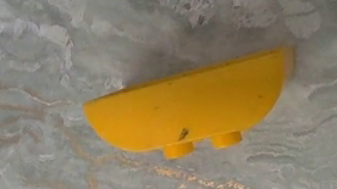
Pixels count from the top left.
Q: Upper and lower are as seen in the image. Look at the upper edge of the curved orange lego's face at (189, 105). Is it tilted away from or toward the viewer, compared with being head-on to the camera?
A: Toward the viewer.
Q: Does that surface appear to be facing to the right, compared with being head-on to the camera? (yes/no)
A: No.
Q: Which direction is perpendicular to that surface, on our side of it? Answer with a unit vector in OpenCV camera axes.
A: (-0.33, 0.21, -0.92)
